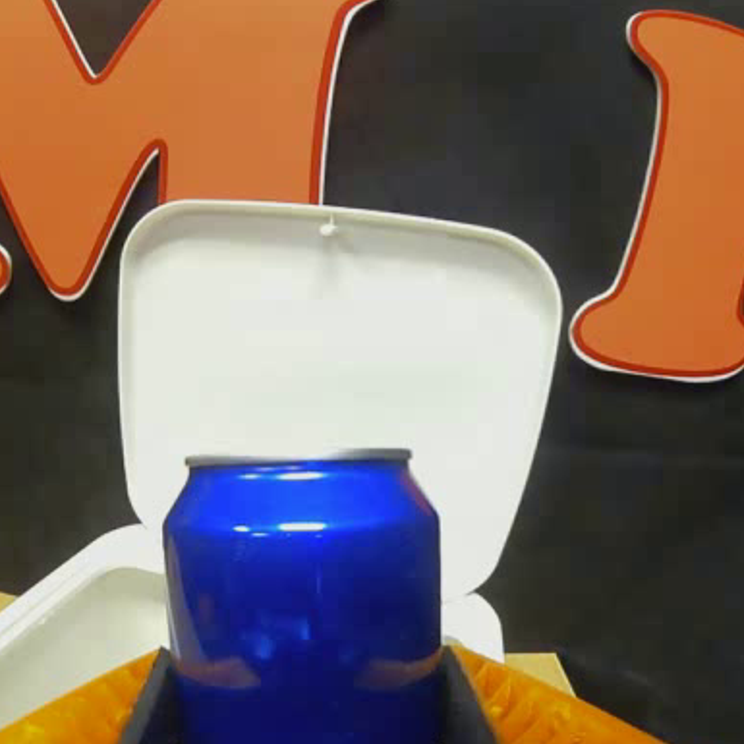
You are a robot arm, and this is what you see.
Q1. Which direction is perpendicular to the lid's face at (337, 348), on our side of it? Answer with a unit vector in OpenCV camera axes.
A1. x=-0.12, y=0.33, z=-0.94

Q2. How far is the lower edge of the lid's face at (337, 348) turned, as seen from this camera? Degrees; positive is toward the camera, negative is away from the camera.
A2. -17

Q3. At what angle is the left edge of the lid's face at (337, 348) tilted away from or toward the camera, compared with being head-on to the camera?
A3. Away by 11°.

